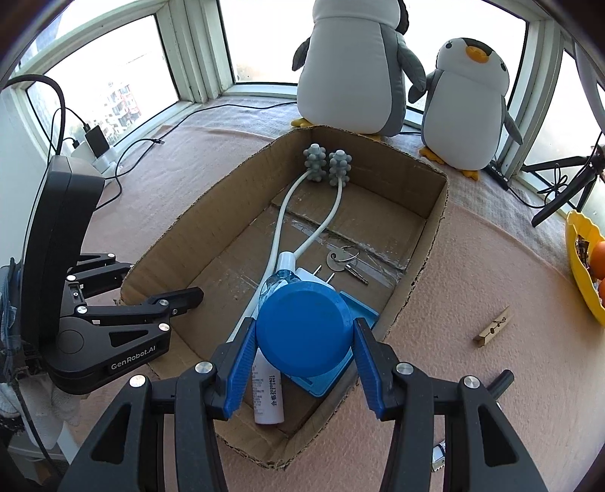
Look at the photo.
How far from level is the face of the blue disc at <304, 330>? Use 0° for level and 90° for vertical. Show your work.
Normal (right, down, forward): x=-0.01, y=-0.18, z=-0.98
Up: x=-0.06, y=-0.56, z=-0.82
Result: 24°.
